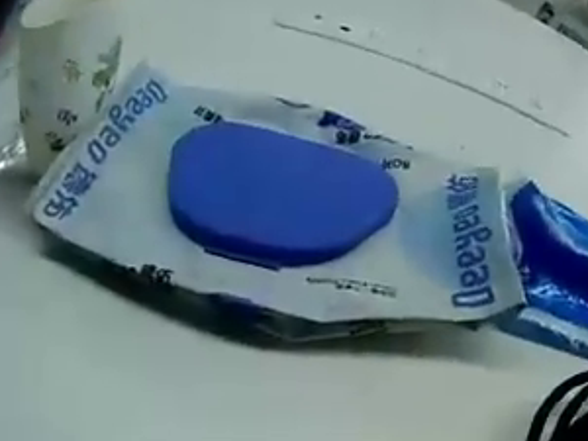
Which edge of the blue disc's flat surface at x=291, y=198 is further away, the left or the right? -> Right
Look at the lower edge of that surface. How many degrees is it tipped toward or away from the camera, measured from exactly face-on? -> Toward by 48 degrees
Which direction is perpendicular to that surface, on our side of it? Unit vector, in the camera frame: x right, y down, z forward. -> [0.16, -0.71, -0.69]
